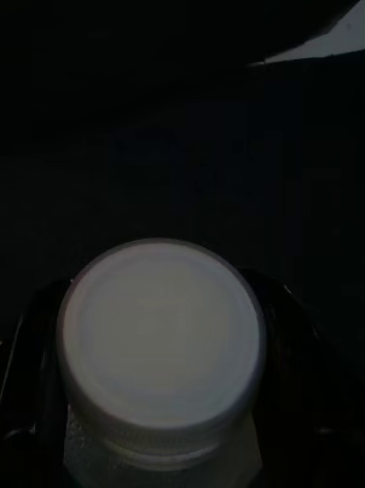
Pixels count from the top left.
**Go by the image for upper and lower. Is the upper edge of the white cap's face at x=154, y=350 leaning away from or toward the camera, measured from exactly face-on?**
Away

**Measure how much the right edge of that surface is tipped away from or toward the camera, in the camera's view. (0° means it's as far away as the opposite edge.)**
Away by 6°

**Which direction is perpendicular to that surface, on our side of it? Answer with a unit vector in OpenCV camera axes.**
x=0.14, y=-0.54, z=-0.83

